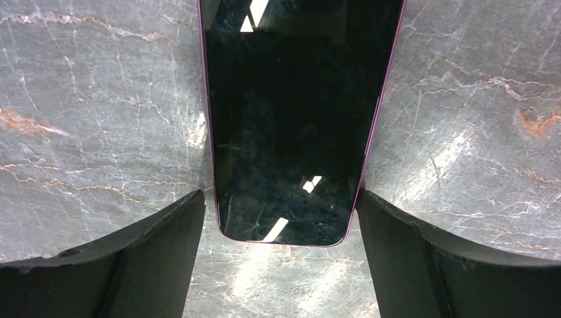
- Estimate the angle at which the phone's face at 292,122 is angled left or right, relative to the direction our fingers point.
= 1° left
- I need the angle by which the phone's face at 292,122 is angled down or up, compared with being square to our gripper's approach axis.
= 20° up
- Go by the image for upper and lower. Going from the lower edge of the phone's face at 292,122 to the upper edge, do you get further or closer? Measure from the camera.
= closer
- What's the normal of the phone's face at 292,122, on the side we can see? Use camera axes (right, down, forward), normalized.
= [-0.02, 0.50, -0.87]
